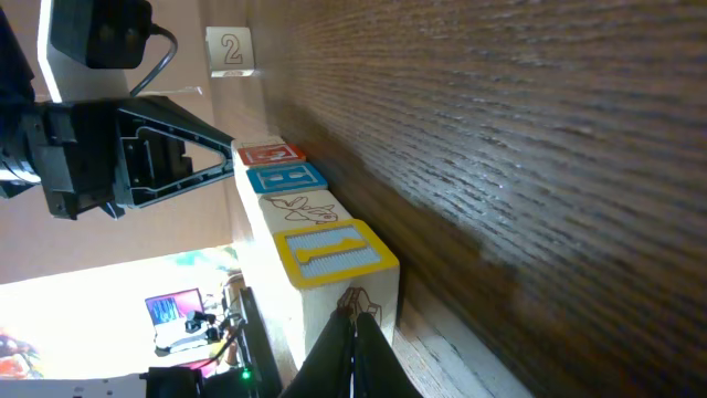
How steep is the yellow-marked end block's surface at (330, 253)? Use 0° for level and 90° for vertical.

88 degrees

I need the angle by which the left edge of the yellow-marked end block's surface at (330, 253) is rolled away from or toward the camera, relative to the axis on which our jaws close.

0 degrees

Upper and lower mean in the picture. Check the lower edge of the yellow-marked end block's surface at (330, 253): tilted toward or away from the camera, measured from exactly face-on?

Toward

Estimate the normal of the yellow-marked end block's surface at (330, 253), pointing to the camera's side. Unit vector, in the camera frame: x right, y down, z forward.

(0.00, -0.89, -0.46)

